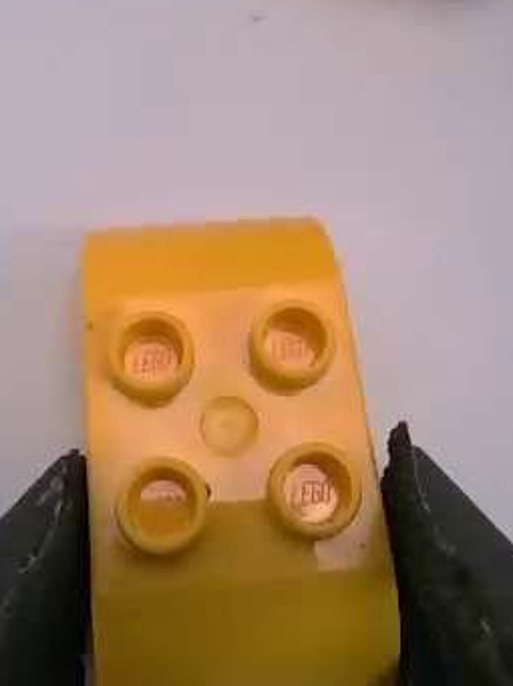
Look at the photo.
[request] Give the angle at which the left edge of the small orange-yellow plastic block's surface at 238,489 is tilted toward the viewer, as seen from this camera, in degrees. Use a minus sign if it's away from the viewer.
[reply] 4
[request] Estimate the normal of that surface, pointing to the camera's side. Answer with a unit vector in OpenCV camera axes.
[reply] (0.08, -0.24, -0.97)
